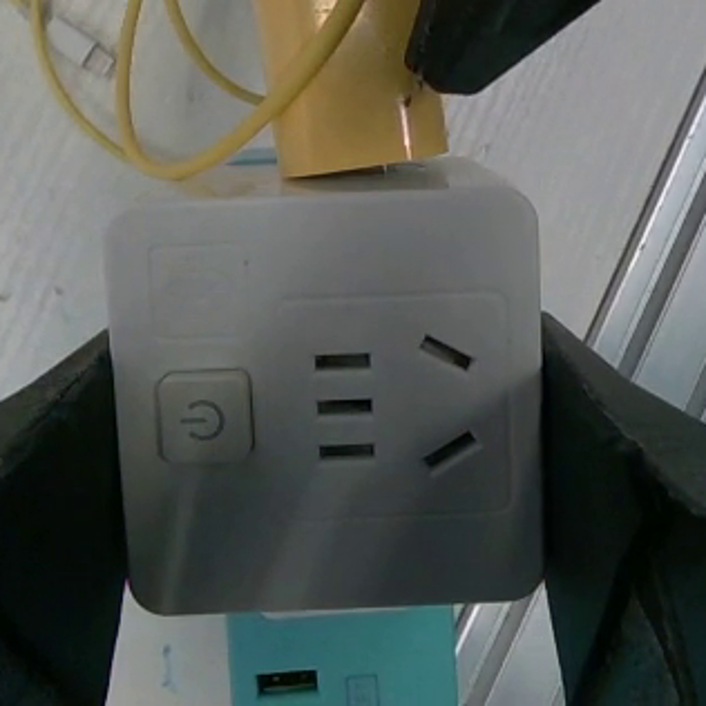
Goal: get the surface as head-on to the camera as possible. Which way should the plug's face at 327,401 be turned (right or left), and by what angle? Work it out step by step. Normal (right, down, forward): x=-0.01, y=0.26, z=-0.96
Result: turn it 2 deg right
